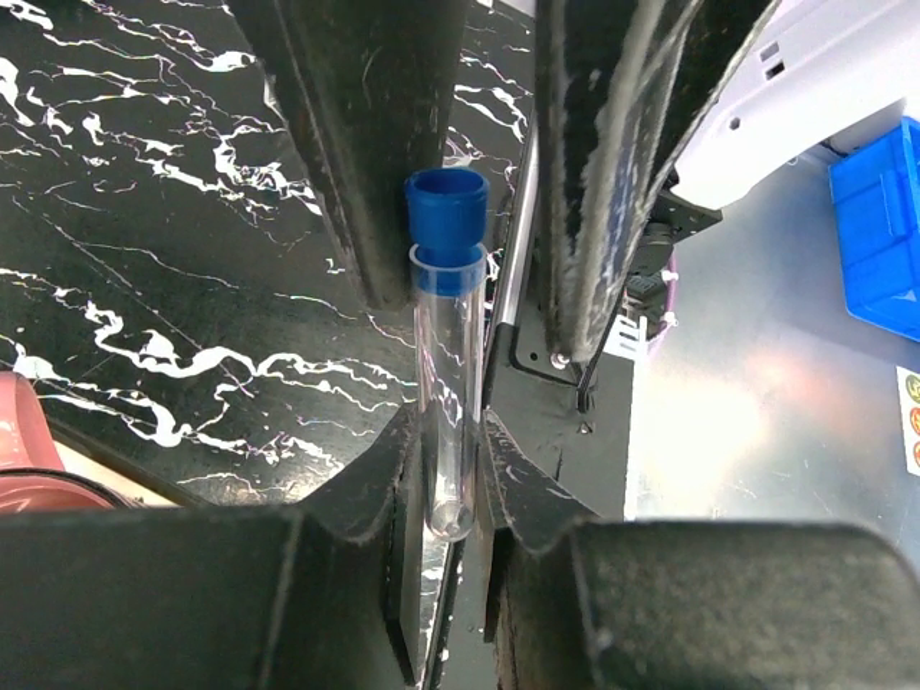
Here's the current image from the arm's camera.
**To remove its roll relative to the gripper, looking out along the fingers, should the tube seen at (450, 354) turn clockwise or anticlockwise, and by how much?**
0°.

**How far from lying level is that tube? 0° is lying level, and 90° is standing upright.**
51°.

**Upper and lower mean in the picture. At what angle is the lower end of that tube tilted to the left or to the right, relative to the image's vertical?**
0°.

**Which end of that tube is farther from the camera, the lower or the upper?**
The lower end.

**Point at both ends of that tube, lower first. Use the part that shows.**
(450, 541) and (451, 168)

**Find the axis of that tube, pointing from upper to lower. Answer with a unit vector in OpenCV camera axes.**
x=-0.01, y=0.80, z=0.60

